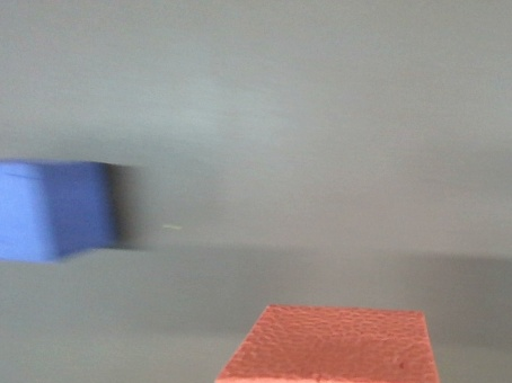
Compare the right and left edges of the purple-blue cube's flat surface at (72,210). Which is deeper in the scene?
the right edge
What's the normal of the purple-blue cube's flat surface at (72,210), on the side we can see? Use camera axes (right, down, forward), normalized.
(0.93, 0.01, -0.37)
